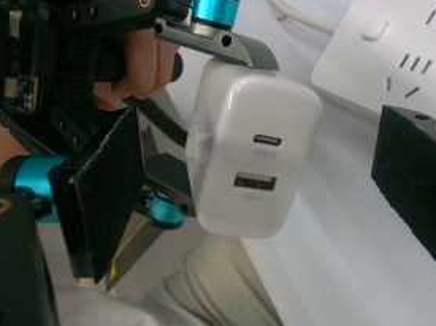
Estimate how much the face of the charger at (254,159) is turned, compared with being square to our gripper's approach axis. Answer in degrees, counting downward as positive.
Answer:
1
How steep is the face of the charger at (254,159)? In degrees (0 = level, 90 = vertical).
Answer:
60°
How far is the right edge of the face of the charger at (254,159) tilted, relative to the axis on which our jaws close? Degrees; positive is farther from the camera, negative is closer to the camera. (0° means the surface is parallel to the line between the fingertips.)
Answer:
1
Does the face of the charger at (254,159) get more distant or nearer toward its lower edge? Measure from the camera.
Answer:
more distant
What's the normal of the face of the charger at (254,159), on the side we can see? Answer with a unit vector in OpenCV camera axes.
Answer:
x=-0.01, y=0.37, z=-0.93
